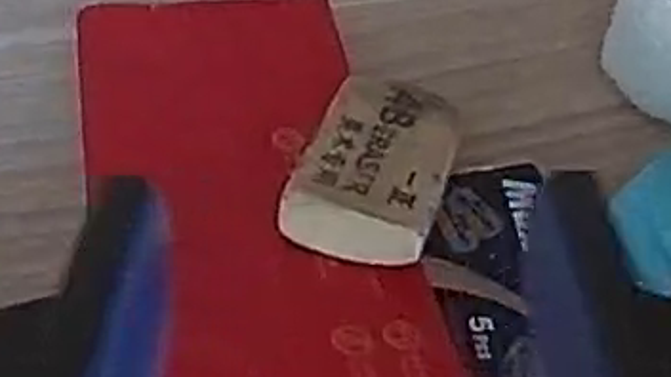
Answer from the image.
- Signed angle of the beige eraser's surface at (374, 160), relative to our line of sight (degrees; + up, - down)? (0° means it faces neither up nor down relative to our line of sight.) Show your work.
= Normal (right, down, forward): [0.14, -0.73, -0.67]
Result: 49
